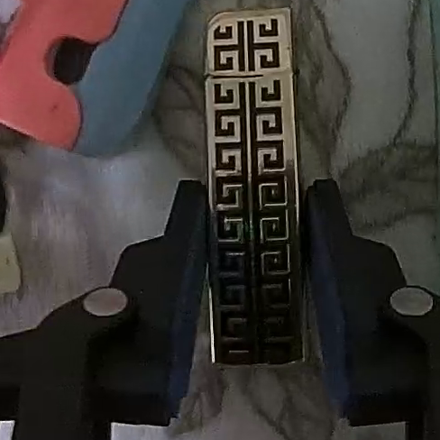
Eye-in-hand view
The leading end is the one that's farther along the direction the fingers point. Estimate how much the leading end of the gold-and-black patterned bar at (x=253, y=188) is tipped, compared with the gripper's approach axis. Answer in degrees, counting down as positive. -57
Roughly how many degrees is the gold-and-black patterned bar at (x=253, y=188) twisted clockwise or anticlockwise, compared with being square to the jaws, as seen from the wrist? 2 degrees anticlockwise
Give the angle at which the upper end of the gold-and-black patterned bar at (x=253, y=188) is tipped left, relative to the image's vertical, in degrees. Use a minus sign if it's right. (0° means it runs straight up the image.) 1
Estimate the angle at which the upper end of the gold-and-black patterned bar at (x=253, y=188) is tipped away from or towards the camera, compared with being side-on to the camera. 5 degrees away
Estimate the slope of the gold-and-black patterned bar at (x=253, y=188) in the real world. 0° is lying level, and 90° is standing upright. 2 degrees
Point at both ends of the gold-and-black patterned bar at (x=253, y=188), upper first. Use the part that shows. (x=249, y=9) and (x=257, y=366)
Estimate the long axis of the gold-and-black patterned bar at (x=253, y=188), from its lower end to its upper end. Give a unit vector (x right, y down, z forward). [-0.01, -1.00, 0.02]
